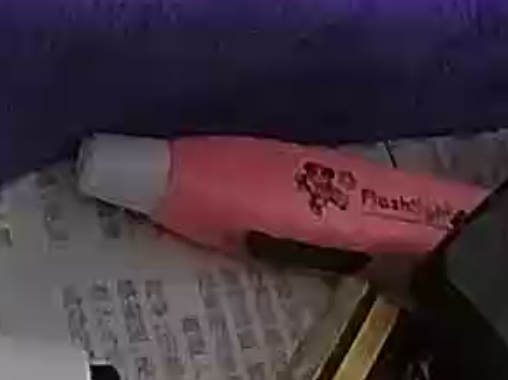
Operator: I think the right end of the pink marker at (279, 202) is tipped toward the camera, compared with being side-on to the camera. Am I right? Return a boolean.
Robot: false
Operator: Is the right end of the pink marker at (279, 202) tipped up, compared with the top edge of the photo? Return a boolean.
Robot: false
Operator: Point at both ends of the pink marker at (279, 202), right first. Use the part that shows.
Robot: (480, 231) and (76, 171)
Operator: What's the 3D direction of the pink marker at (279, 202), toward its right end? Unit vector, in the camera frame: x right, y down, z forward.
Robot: x=0.95, y=0.14, z=0.28
